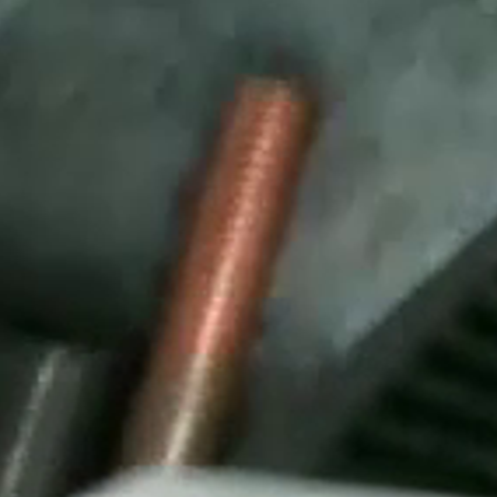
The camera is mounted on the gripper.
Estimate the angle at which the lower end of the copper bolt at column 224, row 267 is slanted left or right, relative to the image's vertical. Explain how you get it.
Ends: lower column 168, row 469; upper column 278, row 80
Result: 16 degrees left
